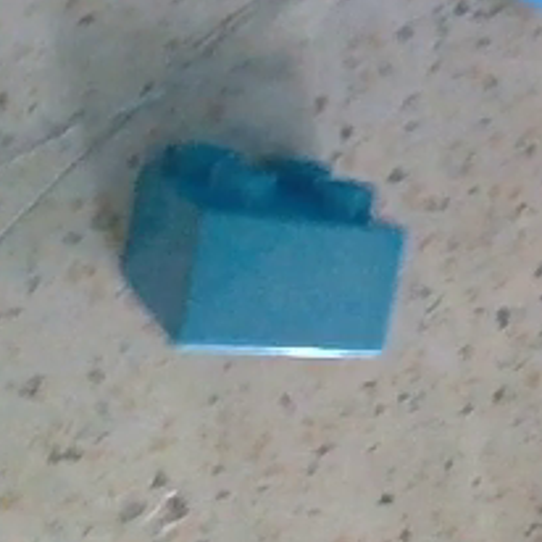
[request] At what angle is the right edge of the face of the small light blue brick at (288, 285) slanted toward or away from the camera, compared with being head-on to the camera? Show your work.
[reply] Normal (right, down, forward): [0.34, 0.28, -0.90]
Result: 22 deg away.
